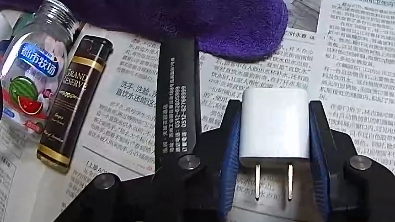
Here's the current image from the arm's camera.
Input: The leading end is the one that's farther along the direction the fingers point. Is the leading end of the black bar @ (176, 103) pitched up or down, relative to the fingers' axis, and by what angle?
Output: up by 40°
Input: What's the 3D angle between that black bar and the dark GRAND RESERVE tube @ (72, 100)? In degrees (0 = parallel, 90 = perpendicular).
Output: 14°
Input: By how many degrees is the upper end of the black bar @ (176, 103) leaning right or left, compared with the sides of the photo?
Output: right by 2°
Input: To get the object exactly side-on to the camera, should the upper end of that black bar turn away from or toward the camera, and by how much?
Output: turn it toward the camera by 24°
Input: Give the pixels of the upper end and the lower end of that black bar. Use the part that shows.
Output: (180, 37) and (175, 169)
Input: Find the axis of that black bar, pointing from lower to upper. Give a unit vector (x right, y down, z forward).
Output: x=0.01, y=-0.93, z=0.37
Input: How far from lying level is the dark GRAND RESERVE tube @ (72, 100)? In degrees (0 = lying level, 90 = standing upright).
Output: 0°
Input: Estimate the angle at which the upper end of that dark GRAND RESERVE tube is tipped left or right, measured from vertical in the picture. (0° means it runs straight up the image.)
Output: right by 20°
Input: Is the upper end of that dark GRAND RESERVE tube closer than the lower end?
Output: no
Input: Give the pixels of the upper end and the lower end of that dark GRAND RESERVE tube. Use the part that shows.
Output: (100, 35) and (51, 166)
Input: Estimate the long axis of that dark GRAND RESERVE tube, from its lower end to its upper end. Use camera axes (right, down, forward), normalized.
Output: x=0.24, y=-0.93, z=0.28
